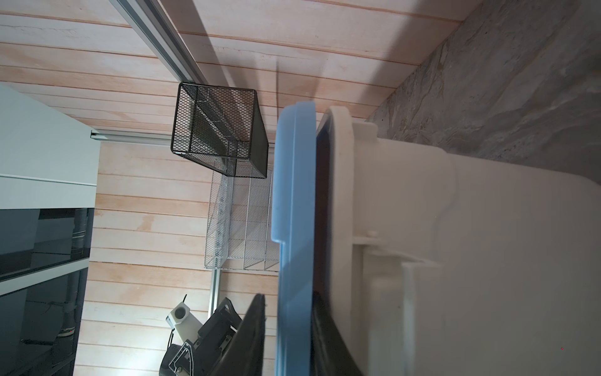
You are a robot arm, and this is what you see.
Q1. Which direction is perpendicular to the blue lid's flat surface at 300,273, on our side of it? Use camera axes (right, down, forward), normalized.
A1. (0.09, -0.11, -0.99)

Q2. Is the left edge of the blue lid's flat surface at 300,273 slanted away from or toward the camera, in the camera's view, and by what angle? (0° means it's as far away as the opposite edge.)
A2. 6° toward

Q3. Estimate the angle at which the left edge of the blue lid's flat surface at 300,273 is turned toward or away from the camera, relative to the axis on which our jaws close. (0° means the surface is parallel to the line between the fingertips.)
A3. 1° toward

